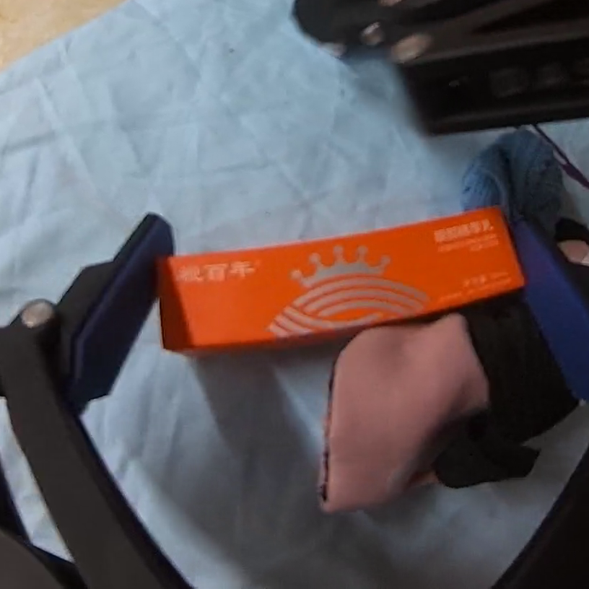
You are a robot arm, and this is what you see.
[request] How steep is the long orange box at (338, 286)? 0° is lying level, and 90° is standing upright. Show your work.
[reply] Ends: right (515, 242); left (157, 309)
Axis, left to right (right, down, forward): (0.99, -0.17, -0.01)
Up: (-0.02, -0.17, -0.98)
Result: 1 degree
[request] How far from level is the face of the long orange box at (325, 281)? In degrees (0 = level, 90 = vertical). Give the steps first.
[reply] Normal (right, down, forward): (-0.04, -0.18, -0.98)
Up: (-0.02, -0.17, -0.98)
Result: 2 degrees
